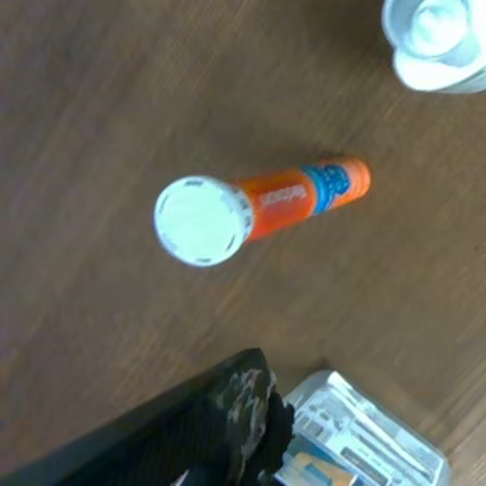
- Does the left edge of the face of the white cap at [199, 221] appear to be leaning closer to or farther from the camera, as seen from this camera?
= Farther
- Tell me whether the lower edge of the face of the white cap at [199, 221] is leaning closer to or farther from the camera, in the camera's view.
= Farther
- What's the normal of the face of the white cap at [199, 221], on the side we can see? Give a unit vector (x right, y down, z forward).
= [-0.49, 0.25, -0.84]
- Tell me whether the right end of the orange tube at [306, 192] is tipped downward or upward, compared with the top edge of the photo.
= Up
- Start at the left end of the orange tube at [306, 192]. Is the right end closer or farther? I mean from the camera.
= Farther
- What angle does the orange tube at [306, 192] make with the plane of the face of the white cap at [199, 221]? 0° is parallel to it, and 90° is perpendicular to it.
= 87°
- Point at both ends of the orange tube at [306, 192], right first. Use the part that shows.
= [369, 171] and [239, 215]
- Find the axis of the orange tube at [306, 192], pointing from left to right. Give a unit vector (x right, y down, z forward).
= [0.53, -0.24, 0.81]
